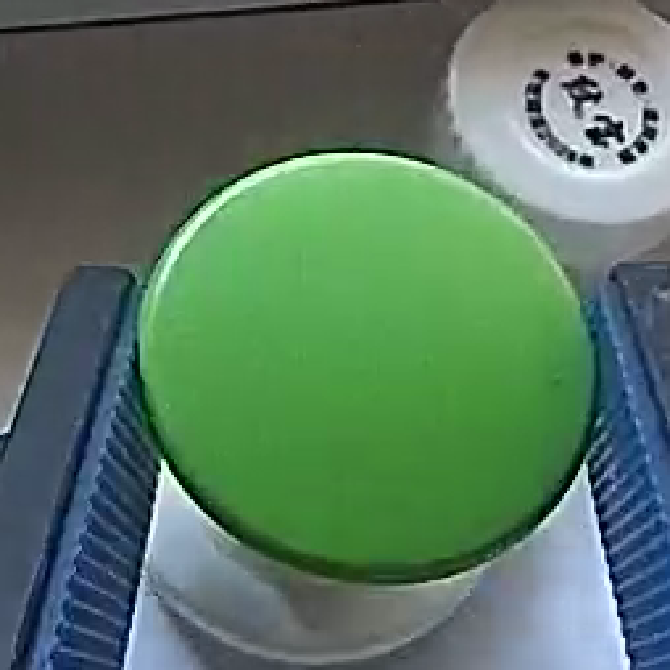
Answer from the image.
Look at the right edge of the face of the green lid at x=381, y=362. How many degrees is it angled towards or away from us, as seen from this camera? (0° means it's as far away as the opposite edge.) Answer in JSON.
{"direction": "away", "degrees": 7}
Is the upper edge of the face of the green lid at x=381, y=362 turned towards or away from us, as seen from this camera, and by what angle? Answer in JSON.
{"direction": "away", "degrees": 21}
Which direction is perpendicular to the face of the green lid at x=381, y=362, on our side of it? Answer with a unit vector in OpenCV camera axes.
(0.09, -0.37, -0.92)
